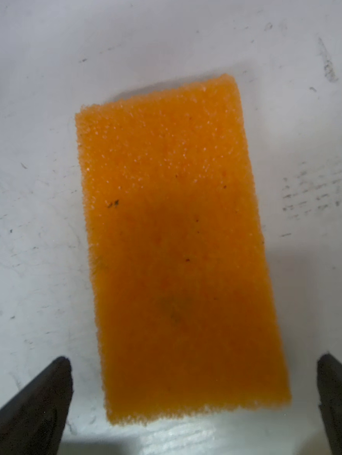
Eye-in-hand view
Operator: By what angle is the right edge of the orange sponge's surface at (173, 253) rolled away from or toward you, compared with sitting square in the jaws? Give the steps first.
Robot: Normal (right, down, forward): (-0.18, -0.07, -0.98)
Line between the fingertips: (1.00, 0.00, -0.08)
Result: 6° toward
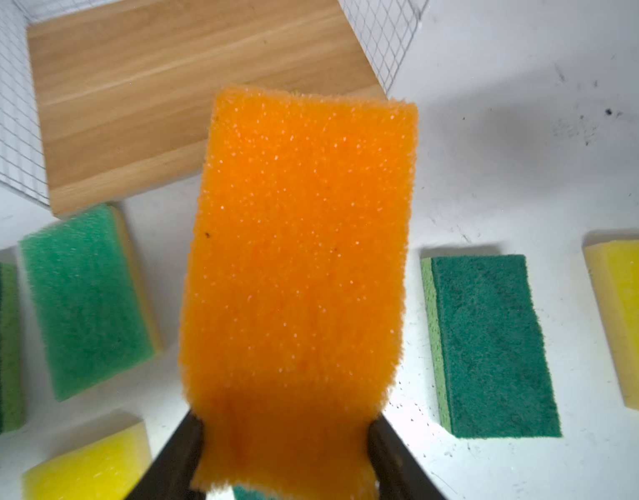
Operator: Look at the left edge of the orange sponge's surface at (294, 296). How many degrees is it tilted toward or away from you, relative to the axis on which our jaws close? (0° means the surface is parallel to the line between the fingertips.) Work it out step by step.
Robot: Normal (right, down, forward): (0.13, -0.15, -0.98)
Line between the fingertips: (0.99, -0.01, 0.14)
Result: 0°
